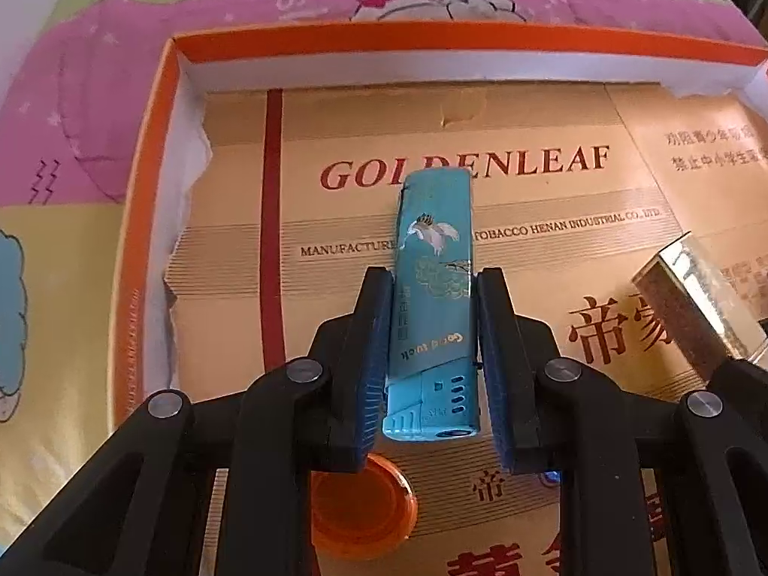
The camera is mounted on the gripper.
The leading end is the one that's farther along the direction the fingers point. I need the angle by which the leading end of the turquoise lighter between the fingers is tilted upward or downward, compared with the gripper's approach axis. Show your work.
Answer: Ends: upper (x=432, y=165); lower (x=434, y=442)
Axis, lower to upper (right, down, forward): (0.04, -0.95, 0.30)
Fingers: (0.09, -0.51, 0.85)
Result: 41 degrees upward.
